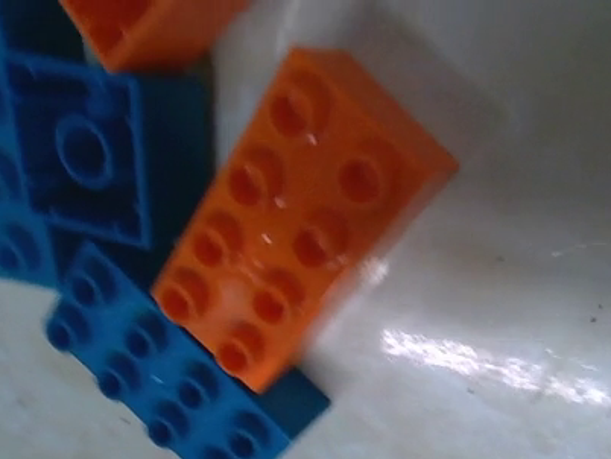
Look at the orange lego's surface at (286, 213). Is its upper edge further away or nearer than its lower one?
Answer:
Nearer.
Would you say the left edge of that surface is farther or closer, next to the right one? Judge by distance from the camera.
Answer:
Farther.
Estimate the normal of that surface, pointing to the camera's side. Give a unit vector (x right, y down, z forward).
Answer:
(-0.51, 0.20, -0.84)
